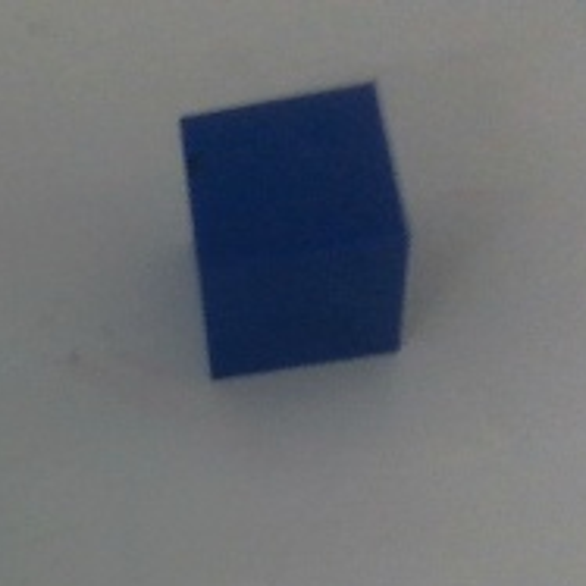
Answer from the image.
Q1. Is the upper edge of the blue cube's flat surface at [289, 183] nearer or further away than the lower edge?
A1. Further away

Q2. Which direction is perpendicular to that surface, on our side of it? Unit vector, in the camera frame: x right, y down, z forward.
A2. (-0.05, -0.61, -0.79)

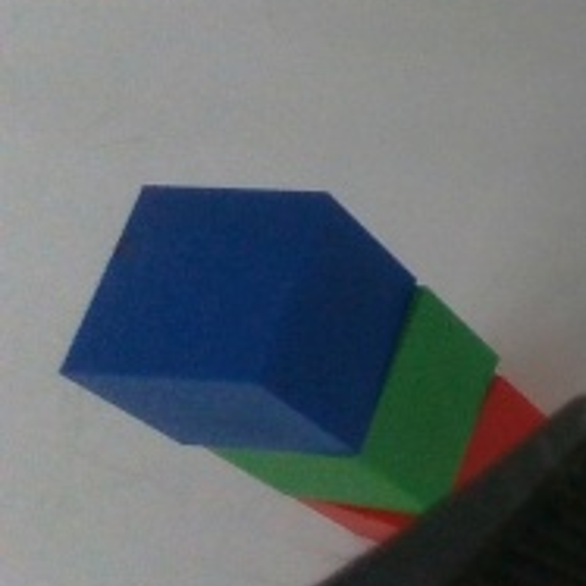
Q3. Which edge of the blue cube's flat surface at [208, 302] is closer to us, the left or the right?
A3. The right edge

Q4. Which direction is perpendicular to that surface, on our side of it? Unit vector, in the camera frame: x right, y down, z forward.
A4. (-0.44, -0.40, -0.81)

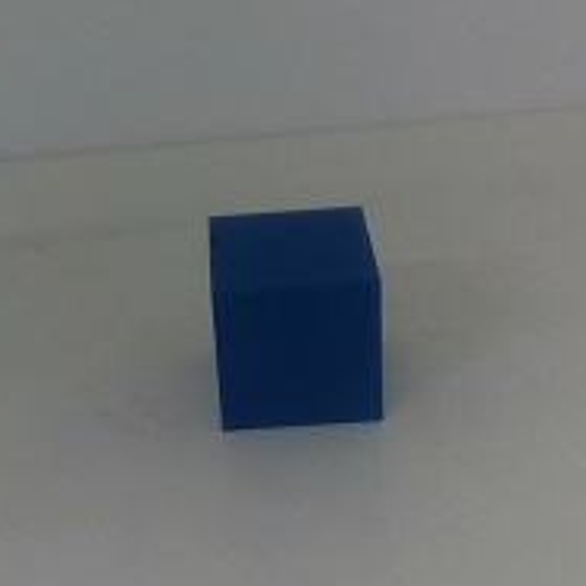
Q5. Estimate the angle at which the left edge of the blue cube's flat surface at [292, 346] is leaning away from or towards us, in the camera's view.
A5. Towards us by 6 degrees

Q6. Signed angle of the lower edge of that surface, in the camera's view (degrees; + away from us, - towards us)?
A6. 33

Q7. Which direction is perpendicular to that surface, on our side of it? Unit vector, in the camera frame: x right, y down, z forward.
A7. (0.09, 0.51, -0.86)

